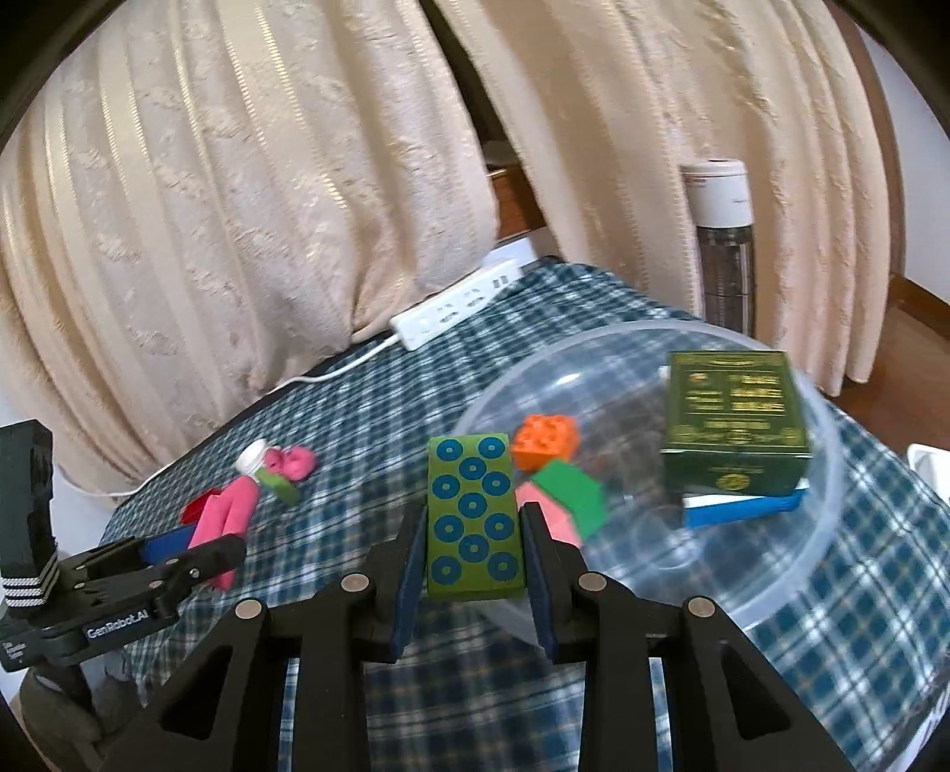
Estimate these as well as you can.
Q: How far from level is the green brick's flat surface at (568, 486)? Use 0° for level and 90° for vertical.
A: 2 deg
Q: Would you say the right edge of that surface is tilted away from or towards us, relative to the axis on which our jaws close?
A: Towards
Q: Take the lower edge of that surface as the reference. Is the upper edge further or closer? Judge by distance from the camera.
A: Further
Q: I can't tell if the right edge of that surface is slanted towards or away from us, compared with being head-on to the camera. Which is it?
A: Towards
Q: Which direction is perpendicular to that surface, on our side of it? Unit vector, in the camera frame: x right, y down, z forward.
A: x=-0.34, y=-0.78, z=-0.52
